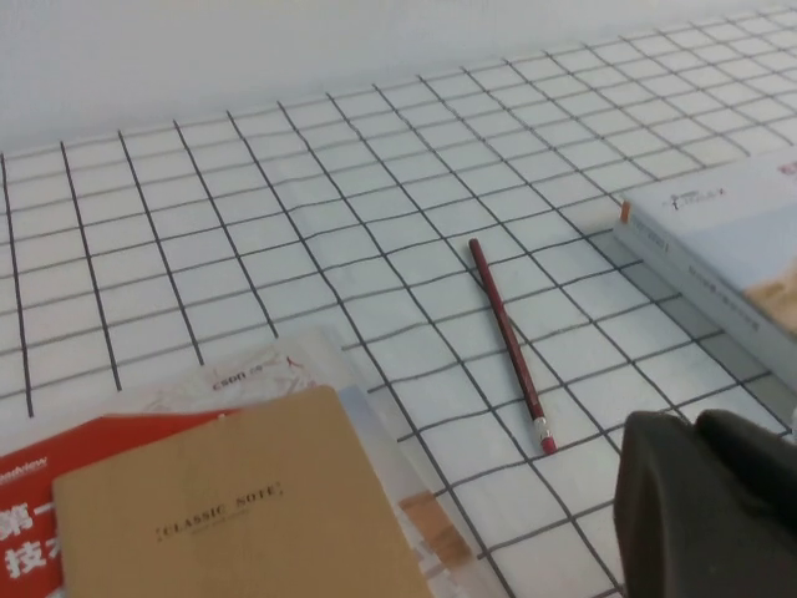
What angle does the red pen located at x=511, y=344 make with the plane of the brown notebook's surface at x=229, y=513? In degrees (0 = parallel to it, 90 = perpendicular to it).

1°

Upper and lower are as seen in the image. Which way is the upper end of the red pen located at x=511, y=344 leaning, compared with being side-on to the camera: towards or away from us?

away

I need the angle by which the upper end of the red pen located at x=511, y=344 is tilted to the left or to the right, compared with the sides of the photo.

20° left

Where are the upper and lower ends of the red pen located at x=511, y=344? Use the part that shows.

x=473, y=238 and x=552, y=453

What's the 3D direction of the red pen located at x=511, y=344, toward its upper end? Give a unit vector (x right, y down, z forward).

x=-0.15, y=-0.66, z=0.74

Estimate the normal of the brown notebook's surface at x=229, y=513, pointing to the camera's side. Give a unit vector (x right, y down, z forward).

x=-0.05, y=-0.74, z=-0.68

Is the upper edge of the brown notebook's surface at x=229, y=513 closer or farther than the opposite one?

farther

